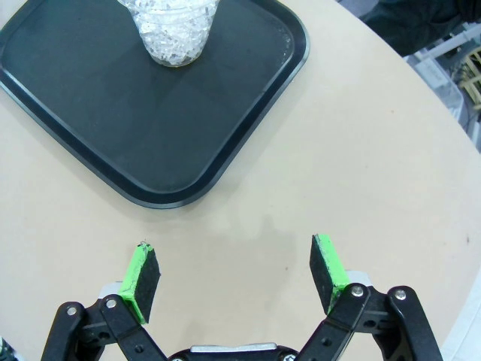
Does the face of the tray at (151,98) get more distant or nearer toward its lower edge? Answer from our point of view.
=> Nearer
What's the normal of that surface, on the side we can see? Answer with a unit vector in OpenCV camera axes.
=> [0.14, -0.16, -0.98]
